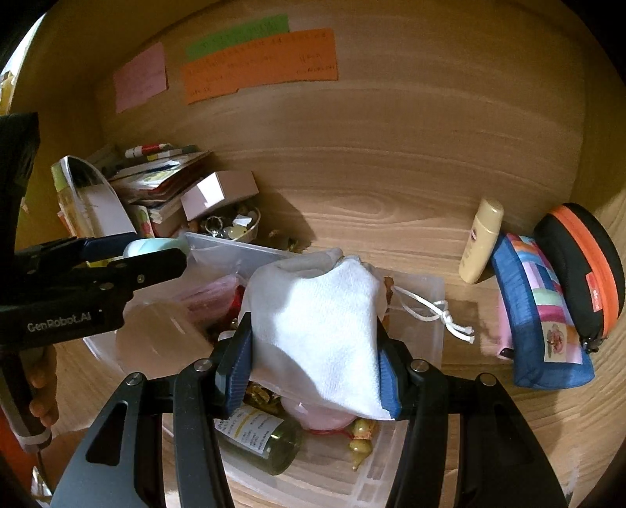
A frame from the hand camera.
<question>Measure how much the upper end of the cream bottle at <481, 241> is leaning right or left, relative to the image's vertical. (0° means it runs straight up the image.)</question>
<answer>19° right.</answer>
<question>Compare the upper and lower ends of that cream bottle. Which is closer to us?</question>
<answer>Upper.</answer>
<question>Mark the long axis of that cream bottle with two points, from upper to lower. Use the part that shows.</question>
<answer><494, 199> and <465, 281></answer>
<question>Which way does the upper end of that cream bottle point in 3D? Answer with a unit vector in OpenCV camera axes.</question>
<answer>x=-0.08, y=-0.78, z=-0.62</answer>
